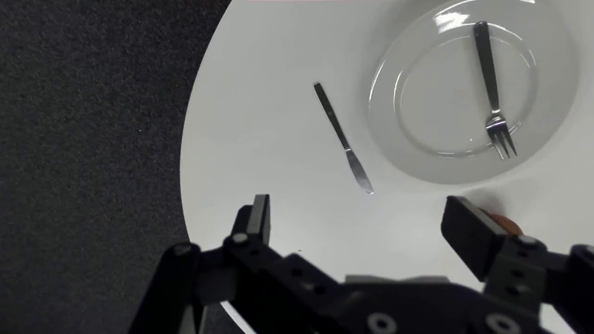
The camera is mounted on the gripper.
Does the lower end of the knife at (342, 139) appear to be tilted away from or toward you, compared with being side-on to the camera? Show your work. Ends: lower (369, 194); upper (315, 83)
Axis, upper to lower (right, down, forward): [0.46, 0.81, 0.36]
Result: away
